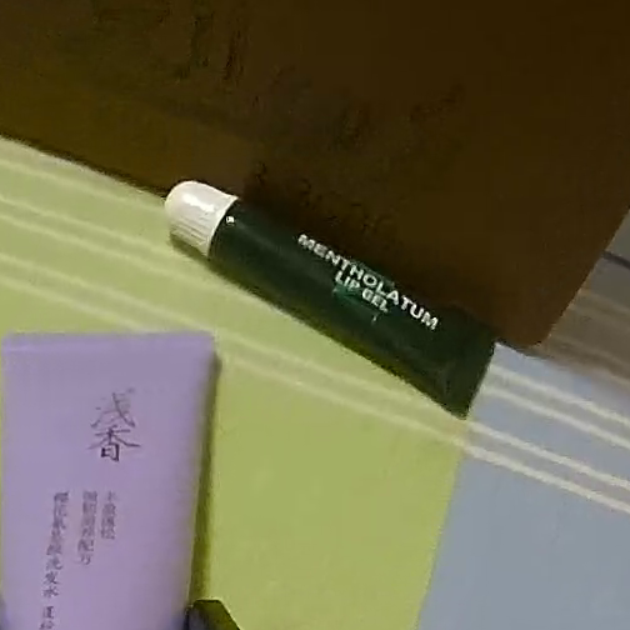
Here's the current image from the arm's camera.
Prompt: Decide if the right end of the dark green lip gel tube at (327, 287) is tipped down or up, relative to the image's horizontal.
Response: down

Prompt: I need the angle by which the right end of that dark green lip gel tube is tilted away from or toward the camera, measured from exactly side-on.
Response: 2 deg toward

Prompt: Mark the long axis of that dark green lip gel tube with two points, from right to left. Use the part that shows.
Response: (485, 381) and (166, 199)

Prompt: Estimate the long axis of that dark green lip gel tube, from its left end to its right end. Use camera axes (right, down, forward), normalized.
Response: x=0.87, y=0.49, z=-0.03

